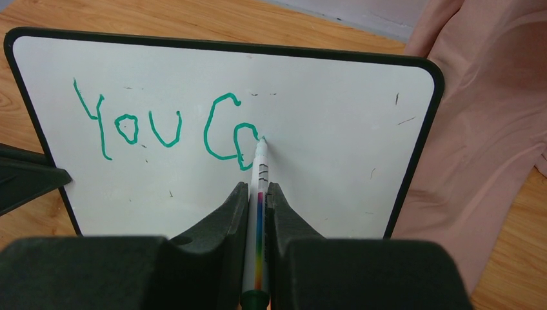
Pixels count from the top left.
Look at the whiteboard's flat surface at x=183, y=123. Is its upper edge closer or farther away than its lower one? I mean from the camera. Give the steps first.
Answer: Normal (right, down, forward): (-0.14, 0.46, -0.88)
Result: Closer
